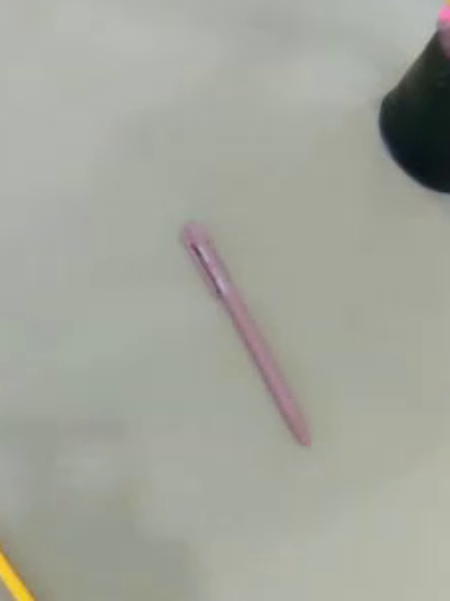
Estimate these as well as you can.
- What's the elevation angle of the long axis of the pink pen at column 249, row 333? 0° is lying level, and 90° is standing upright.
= 0 deg
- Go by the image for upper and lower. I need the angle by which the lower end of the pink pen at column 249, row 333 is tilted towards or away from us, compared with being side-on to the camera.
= Towards by 4 deg
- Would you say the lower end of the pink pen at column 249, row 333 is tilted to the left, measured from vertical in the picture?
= No
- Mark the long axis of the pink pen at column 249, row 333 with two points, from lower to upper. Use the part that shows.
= column 308, row 445 and column 186, row 224
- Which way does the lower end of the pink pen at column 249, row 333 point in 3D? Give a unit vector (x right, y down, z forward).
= x=0.48, y=0.87, z=-0.13
